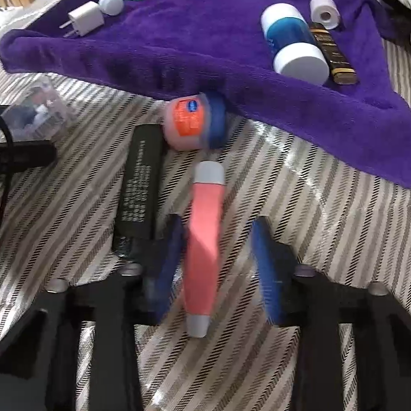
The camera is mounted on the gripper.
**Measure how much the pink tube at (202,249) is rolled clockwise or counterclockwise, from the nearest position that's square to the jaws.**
5° CW

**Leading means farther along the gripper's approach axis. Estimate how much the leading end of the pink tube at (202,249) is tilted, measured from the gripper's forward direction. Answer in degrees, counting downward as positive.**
-49

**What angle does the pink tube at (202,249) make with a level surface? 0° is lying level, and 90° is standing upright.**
4°

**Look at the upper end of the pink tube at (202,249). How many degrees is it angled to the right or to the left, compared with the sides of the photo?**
4° right

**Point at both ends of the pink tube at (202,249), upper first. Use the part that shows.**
(210,160) and (196,337)

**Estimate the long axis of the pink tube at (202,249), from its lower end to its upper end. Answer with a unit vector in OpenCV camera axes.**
(0.08, -0.96, 0.26)

